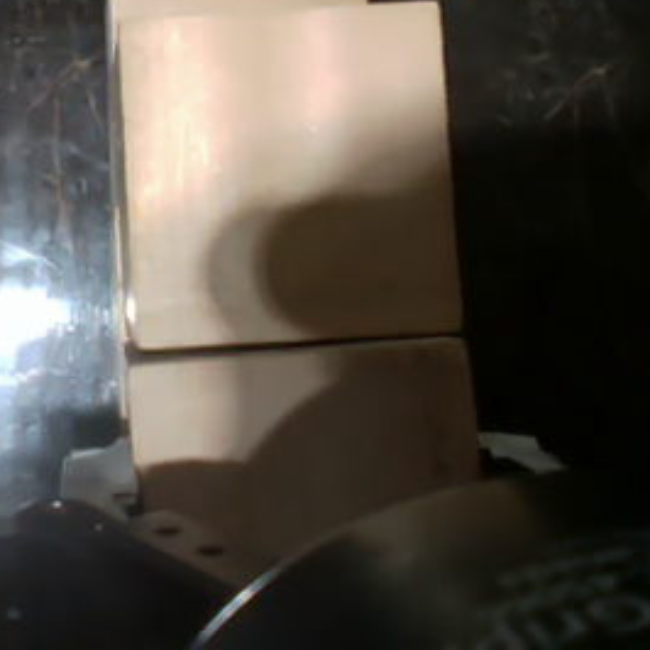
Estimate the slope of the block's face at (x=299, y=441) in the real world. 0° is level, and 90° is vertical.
3°
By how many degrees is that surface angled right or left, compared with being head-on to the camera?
8° right
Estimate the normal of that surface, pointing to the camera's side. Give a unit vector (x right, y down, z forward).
[0.16, -0.04, -0.99]
